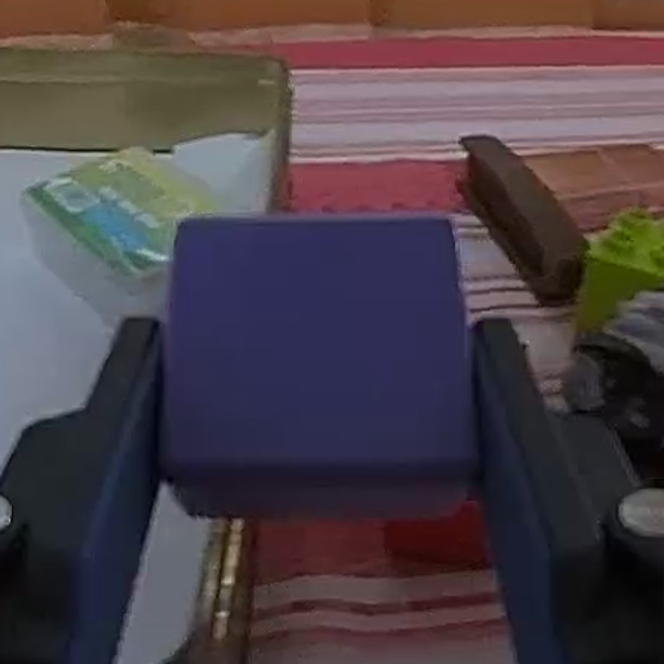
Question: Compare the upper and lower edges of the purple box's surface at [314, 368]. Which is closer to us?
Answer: lower

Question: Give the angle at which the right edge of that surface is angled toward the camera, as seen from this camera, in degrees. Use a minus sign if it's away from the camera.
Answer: -1

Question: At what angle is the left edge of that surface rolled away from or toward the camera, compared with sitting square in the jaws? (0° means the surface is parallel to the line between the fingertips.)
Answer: 0°

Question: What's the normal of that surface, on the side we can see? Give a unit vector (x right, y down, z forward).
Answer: [0.02, -0.42, -0.91]

